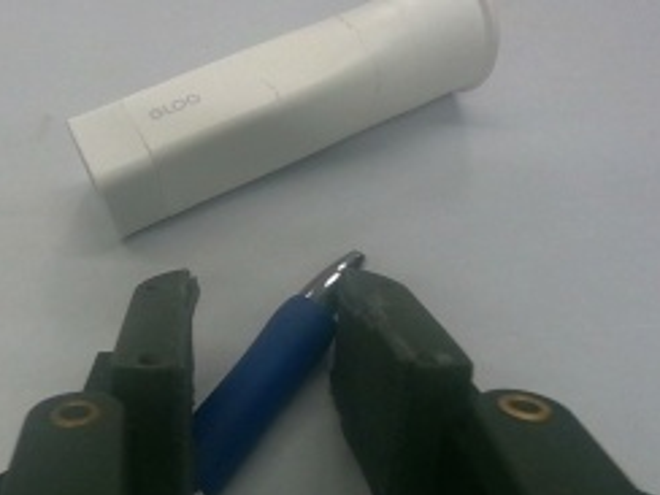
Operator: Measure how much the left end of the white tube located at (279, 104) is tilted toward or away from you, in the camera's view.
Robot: 21 degrees toward me
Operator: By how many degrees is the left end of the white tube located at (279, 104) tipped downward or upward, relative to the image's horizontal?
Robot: 21 degrees downward
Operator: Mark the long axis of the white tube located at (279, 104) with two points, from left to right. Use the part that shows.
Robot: (91, 178) and (495, 20)
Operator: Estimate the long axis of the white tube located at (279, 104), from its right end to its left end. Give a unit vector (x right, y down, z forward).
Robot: [-0.87, 0.37, -0.32]
